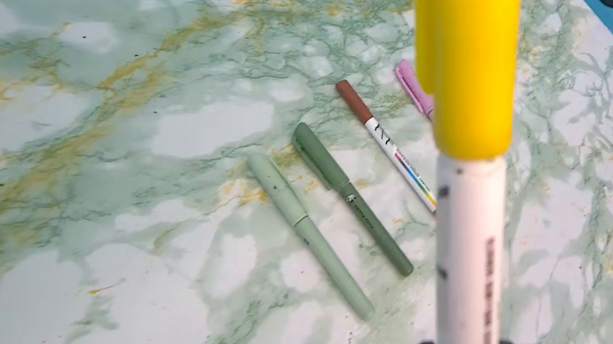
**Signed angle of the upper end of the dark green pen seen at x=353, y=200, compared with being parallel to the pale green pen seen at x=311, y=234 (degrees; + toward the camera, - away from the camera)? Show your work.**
Ends: upper x=294, y=126; lower x=411, y=273
Axis, lower to upper (right, down, forward): x=-0.62, y=-0.76, z=0.21
Other ends: upper x=252, y=153; lower x=369, y=316
Other axis, lower to upper: x=-0.59, y=-0.78, z=0.22
Result: 1

